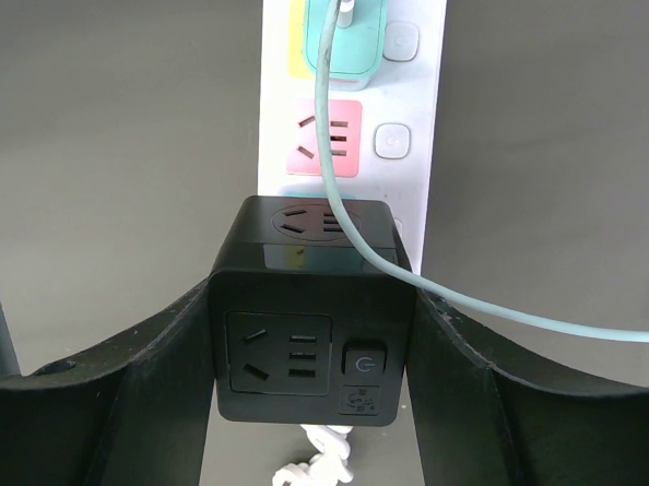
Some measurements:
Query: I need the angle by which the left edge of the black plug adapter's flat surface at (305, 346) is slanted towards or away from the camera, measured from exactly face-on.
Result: 3° away from the camera
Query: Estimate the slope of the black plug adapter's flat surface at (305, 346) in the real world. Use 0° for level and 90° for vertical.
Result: 10°
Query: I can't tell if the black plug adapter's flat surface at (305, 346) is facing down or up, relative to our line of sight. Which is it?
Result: down
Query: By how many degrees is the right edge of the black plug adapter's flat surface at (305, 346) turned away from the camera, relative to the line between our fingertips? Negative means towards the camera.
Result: 0
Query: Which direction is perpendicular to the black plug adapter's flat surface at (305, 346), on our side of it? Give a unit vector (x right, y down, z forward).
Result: x=0.00, y=0.39, z=-0.92
